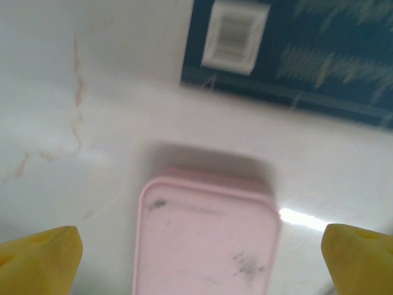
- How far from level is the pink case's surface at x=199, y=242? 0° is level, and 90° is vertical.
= 6°
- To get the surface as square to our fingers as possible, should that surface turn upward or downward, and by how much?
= Turn it downward by 4°
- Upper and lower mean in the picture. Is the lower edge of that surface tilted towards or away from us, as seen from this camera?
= Away from us
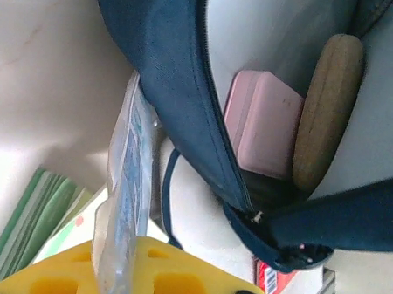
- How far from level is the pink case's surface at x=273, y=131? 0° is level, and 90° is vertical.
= 8°
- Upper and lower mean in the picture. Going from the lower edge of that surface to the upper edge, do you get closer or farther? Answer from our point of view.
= Closer
